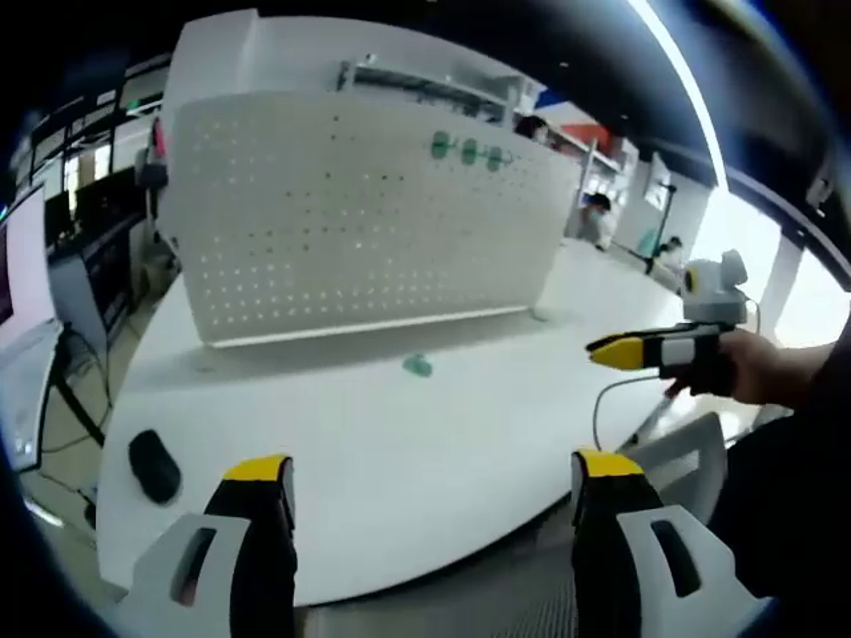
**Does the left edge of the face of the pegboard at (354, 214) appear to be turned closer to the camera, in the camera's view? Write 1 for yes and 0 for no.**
1

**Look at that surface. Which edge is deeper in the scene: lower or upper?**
Lower.

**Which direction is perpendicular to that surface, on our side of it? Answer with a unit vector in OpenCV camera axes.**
[0.43, 0.55, -0.72]

